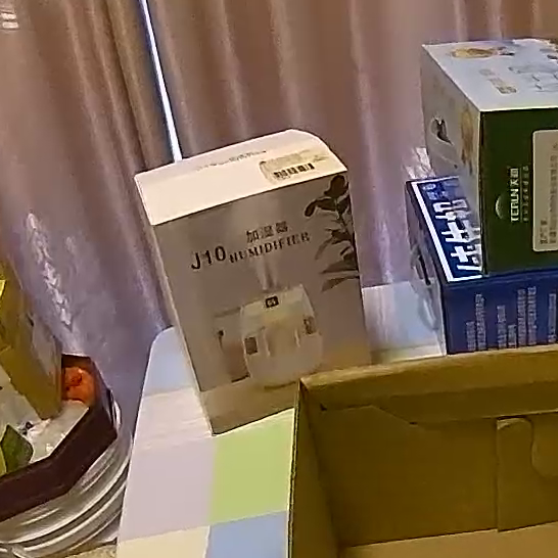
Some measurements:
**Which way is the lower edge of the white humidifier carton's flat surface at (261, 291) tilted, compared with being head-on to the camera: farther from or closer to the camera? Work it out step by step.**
Normal (right, down, forward): [0.25, 0.38, -0.89]
Result: farther from the camera

